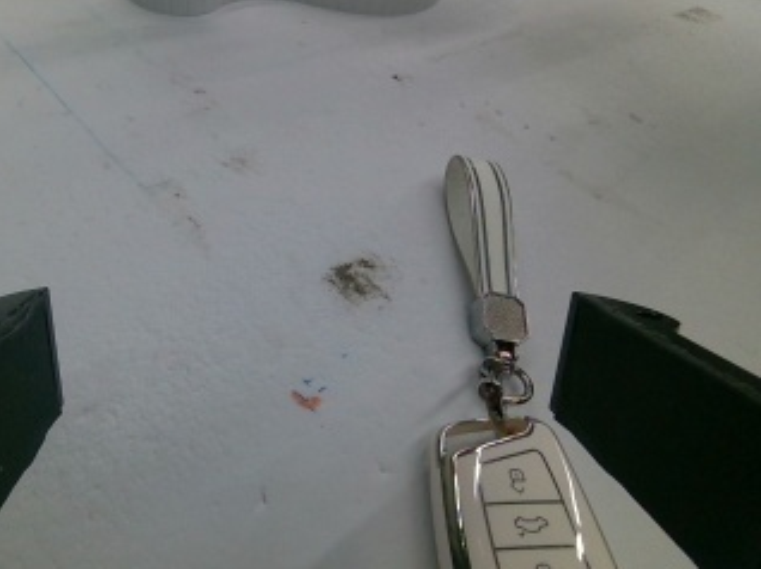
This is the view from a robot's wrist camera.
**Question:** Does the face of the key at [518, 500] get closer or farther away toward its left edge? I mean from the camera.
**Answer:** Closer.

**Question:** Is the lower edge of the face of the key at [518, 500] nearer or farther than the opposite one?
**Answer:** Nearer.

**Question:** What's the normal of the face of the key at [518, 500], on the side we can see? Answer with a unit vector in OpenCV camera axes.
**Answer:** (0.21, -0.65, -0.73)

